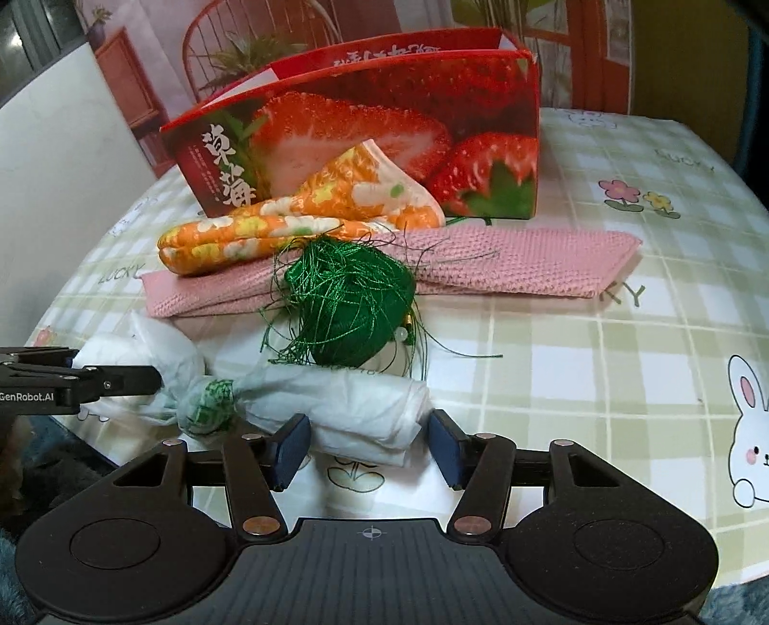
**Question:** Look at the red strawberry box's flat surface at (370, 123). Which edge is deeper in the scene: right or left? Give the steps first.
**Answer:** Normal (right, down, forward): [-0.22, 0.76, -0.61]
Result: left

